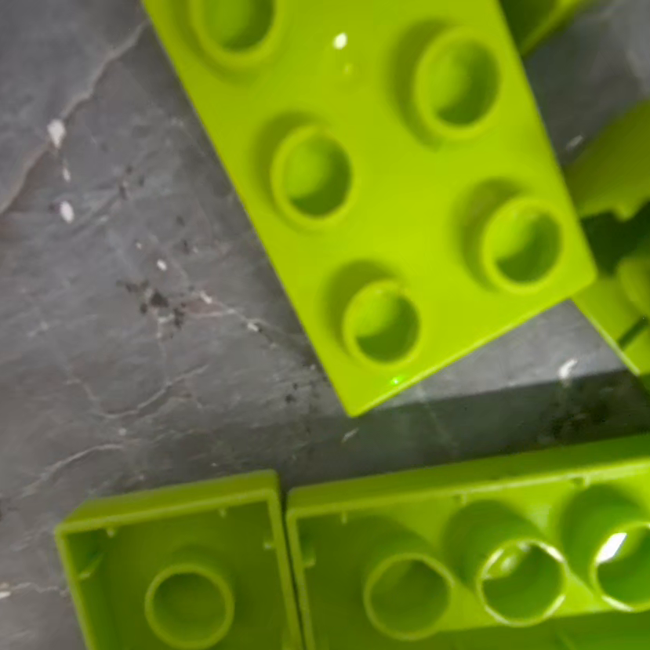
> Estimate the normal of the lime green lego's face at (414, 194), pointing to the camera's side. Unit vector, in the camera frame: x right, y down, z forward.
x=0.05, y=0.06, z=-1.00
